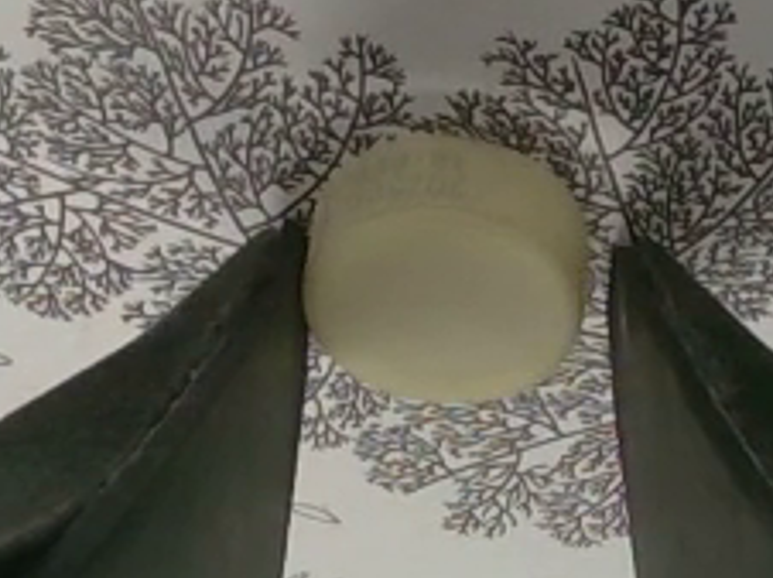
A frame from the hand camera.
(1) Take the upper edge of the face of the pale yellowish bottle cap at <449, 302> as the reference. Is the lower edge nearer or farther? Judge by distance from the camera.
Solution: Farther.
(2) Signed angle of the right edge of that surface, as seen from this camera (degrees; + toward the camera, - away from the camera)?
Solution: 6
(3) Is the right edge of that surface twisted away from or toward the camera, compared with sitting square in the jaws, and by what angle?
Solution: 3 degrees toward the camera.
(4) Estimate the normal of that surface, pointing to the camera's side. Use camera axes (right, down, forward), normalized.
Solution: [-0.12, 0.63, -0.77]
